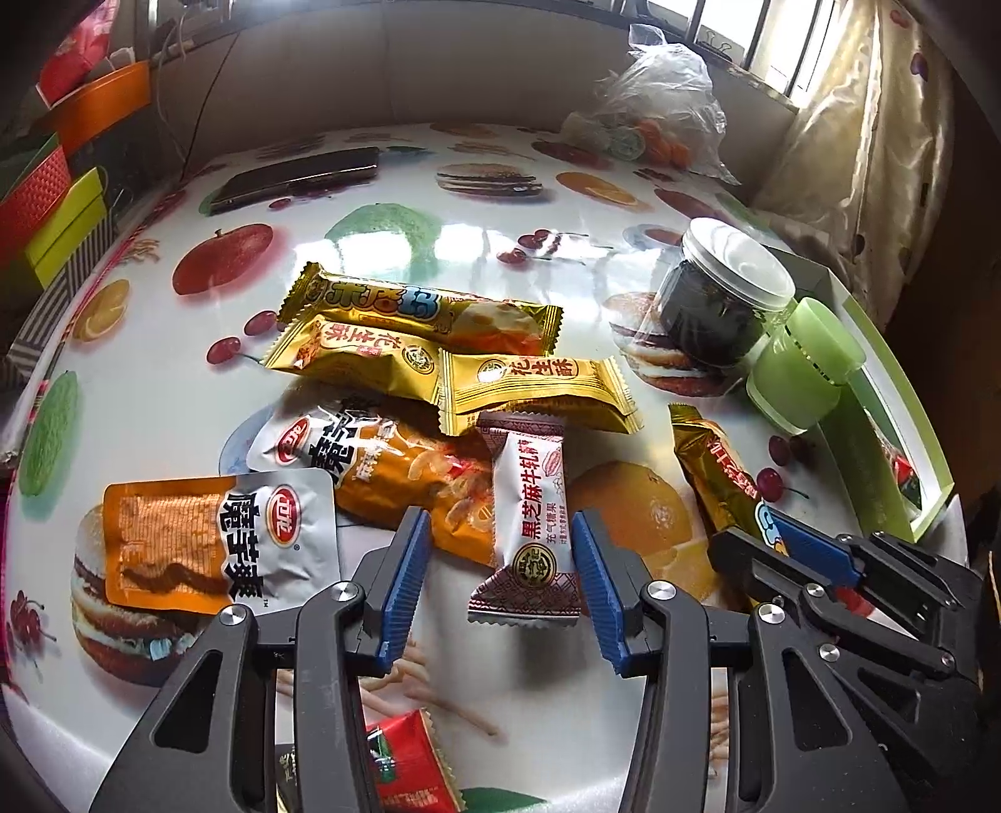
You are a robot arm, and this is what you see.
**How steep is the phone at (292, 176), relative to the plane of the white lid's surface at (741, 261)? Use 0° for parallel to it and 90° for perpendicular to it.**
0 degrees

